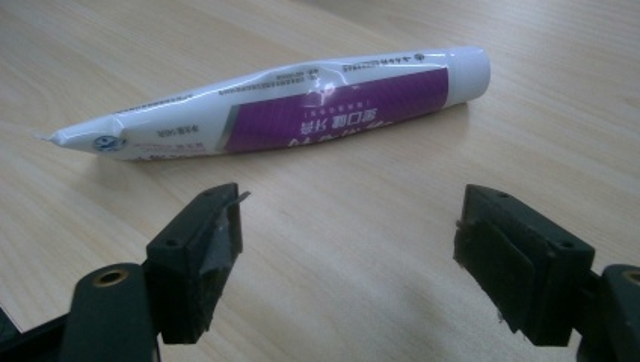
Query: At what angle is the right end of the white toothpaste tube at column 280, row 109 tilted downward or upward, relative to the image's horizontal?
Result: Up by 11 deg.
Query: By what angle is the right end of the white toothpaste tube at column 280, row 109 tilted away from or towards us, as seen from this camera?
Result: Away by 6 deg.
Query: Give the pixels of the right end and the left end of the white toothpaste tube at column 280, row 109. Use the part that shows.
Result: column 489, row 68 and column 51, row 154
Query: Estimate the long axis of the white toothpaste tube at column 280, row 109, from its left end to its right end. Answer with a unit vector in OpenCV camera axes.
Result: x=0.96, y=-0.22, z=0.14
